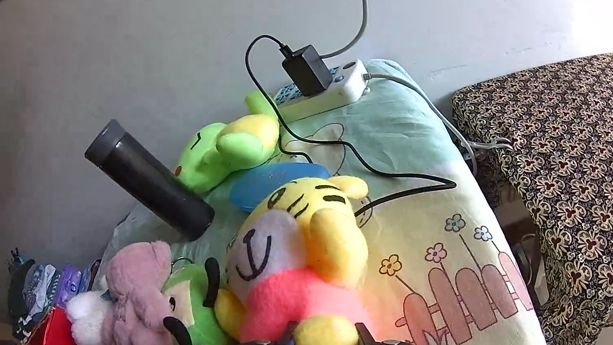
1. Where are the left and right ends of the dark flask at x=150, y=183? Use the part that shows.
x=98, y=134 and x=205, y=230
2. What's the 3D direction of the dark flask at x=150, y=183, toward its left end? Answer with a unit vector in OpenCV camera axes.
[-0.51, -0.69, -0.52]
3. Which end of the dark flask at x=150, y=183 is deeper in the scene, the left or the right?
Right.
